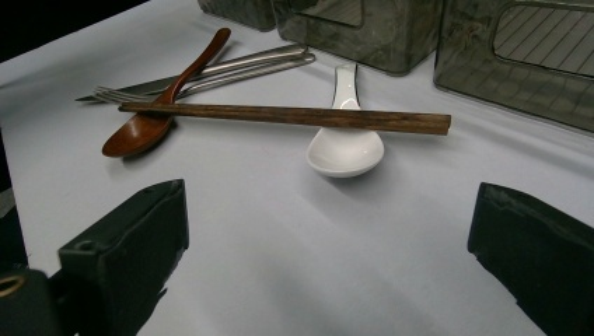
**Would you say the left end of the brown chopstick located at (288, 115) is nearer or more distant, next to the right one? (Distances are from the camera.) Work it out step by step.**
Ends: left (119, 106); right (450, 125)
Axis, right to left (right, down, forward): (-0.91, -0.12, 0.39)
Result: More distant

